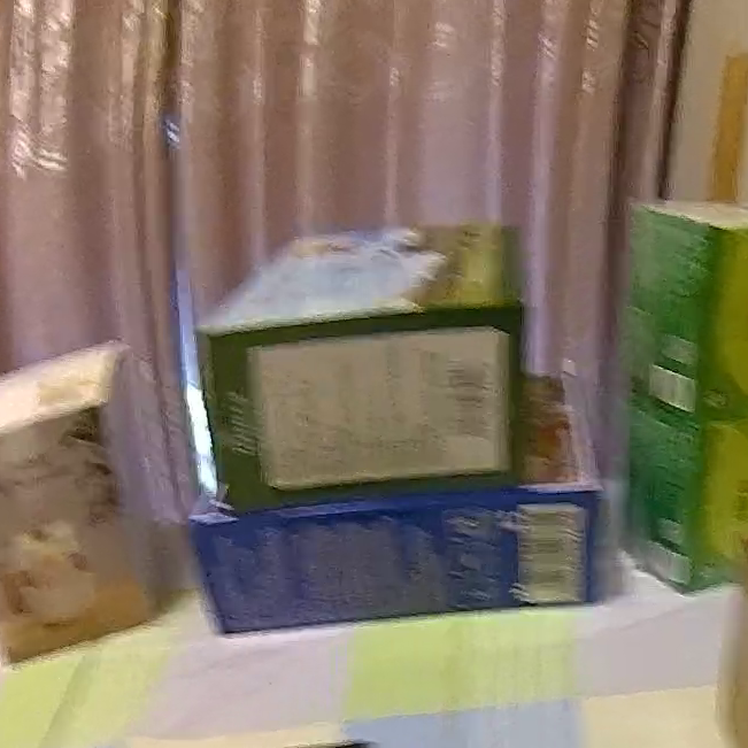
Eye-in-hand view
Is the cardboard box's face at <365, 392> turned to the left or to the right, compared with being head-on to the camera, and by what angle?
7 deg left.
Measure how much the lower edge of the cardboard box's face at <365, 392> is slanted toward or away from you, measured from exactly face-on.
21 deg away.
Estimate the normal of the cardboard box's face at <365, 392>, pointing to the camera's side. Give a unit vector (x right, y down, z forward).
x=-0.11, y=0.34, z=-0.93
